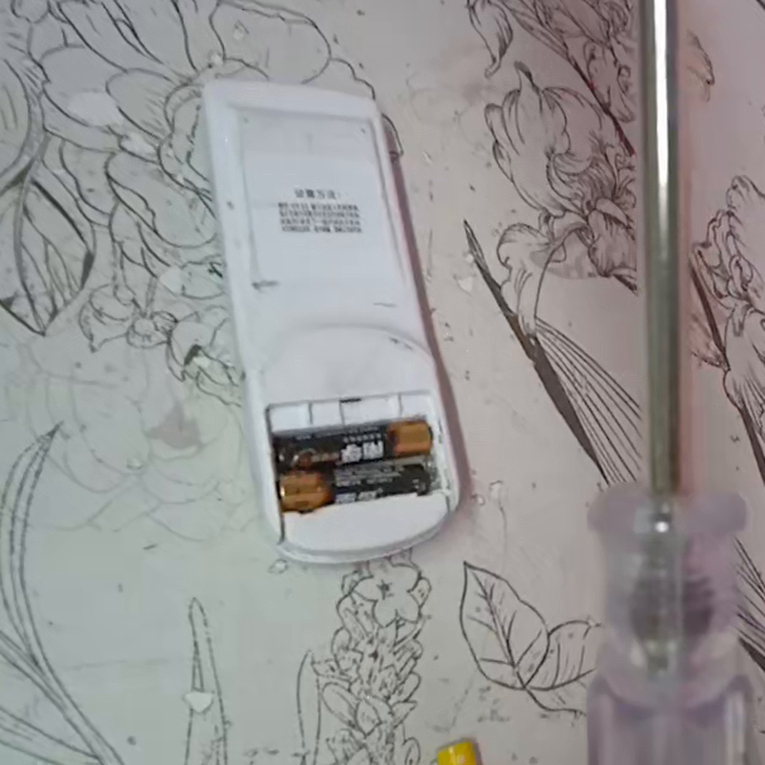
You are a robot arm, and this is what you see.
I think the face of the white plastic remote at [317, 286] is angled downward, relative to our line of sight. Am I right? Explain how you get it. Normal (right, down, forward): (0.26, -0.35, -0.90)
Result: No
